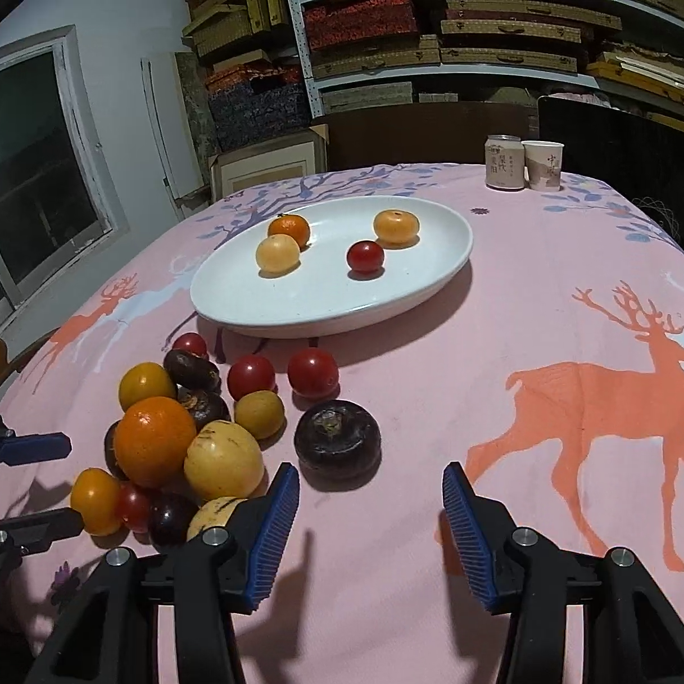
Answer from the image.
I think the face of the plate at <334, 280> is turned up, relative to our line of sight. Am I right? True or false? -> True.
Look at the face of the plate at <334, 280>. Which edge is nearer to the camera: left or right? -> Right.
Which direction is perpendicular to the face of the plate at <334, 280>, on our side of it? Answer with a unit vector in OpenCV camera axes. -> [-0.19, -0.76, -0.63]
